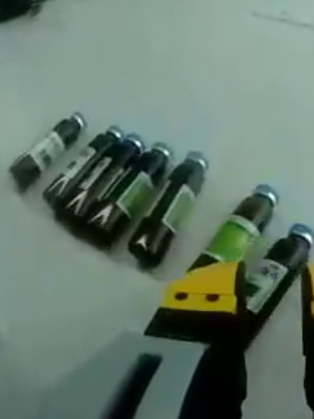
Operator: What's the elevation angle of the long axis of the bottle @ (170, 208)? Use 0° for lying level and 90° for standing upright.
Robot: 1°
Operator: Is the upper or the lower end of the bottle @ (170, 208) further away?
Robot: The upper end
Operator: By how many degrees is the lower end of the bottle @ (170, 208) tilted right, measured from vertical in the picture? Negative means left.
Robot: -31
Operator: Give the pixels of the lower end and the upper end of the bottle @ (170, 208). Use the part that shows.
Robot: (139, 262) and (203, 155)
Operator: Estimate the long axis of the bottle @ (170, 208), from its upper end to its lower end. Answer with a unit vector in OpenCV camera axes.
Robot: (-0.50, 0.78, -0.39)
